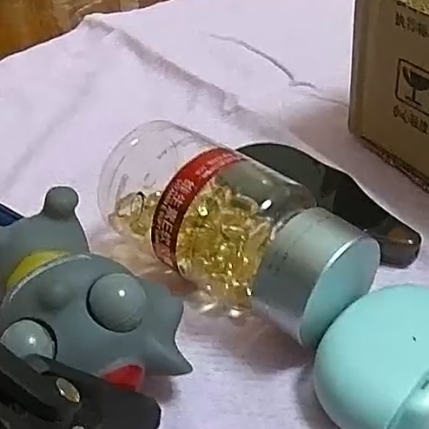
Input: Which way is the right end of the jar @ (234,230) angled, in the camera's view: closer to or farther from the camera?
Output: Closer
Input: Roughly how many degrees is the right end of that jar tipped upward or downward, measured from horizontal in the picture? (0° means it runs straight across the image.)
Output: Down by 33°
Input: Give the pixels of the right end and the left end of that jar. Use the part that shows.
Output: (354,311) and (111,153)
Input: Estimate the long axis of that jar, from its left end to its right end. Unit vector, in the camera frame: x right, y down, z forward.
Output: x=0.71, y=0.47, z=-0.52
